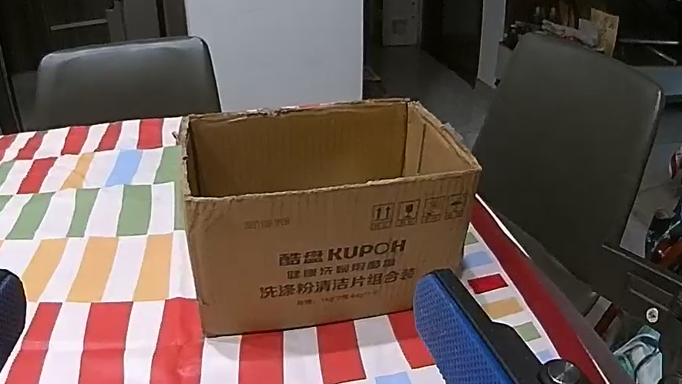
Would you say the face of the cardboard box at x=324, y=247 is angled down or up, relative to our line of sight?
Down
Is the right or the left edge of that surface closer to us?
The left edge
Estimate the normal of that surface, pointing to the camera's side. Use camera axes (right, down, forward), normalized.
[0.25, 0.56, -0.79]
